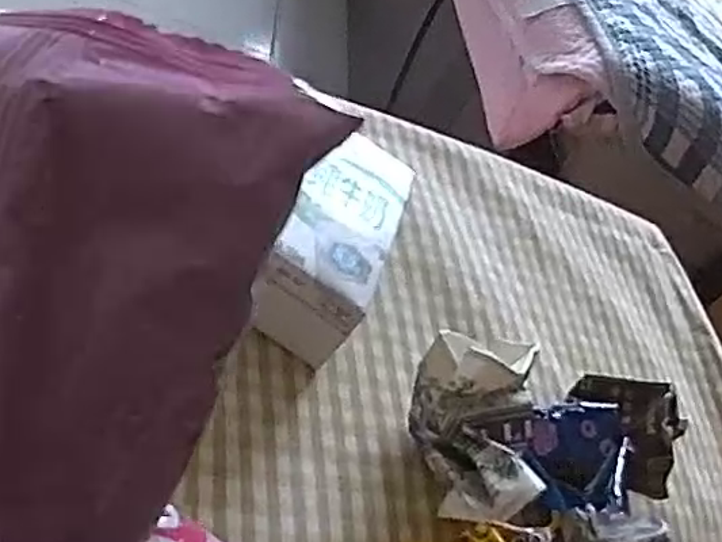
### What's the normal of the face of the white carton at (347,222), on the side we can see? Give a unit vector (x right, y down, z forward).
[0.53, -0.60, -0.60]

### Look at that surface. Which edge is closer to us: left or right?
the left edge

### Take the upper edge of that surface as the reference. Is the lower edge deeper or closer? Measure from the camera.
closer

